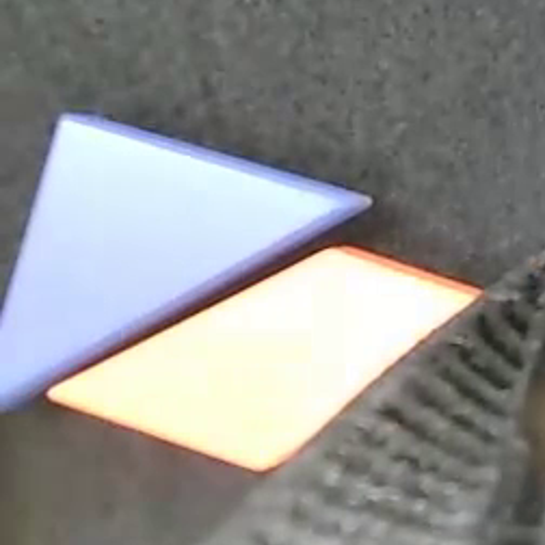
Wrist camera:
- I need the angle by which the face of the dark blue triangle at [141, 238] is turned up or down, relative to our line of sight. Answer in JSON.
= {"direction": "down", "degrees": 4}
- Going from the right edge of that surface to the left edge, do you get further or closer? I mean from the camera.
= Further
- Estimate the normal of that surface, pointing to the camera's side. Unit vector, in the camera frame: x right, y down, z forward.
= [-0.39, 0.10, -0.91]
